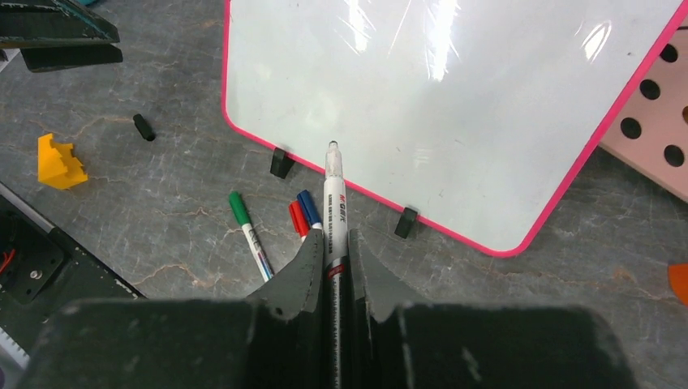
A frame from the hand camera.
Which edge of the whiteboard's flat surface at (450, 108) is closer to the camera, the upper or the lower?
upper

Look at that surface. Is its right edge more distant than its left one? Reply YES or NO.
NO

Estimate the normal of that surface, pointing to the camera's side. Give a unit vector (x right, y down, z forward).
x=-0.47, y=0.40, z=-0.79

